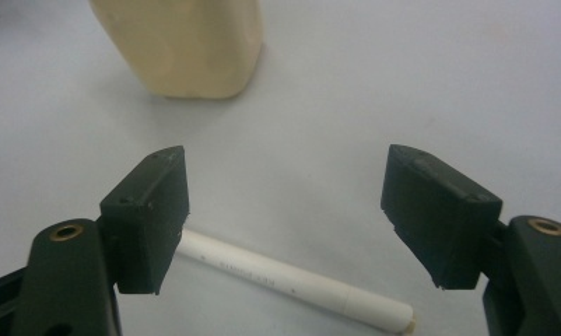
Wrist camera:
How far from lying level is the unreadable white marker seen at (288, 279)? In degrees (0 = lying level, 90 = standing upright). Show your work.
Ends: right (412, 325); left (179, 238)
Axis, left to right (right, down, forward): (0.94, 0.24, -0.26)
Up: (-0.09, -0.49, -0.87)
Result: 1 degree.

